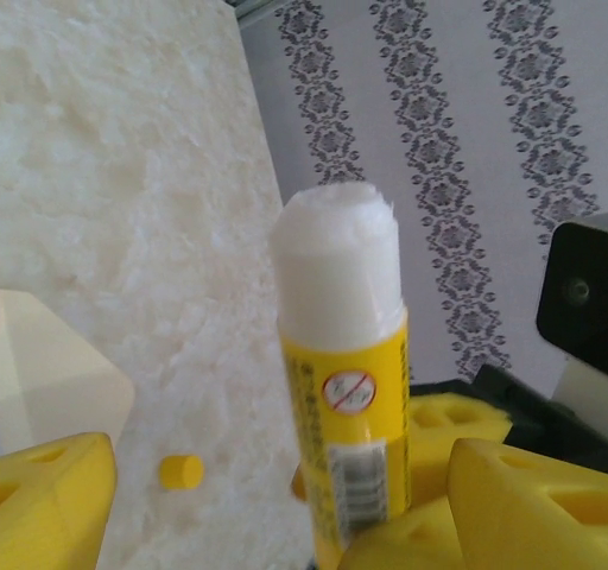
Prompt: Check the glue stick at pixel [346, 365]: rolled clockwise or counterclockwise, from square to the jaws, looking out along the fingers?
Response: counterclockwise

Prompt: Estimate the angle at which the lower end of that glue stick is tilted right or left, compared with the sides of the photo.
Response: 5 degrees right

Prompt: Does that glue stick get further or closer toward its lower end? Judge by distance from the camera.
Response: further

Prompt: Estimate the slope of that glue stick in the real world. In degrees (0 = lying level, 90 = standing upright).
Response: 15 degrees

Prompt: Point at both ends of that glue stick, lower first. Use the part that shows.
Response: [364, 569] and [330, 184]

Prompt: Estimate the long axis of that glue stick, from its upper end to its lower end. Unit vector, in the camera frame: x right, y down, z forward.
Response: x=0.12, y=0.89, z=0.43

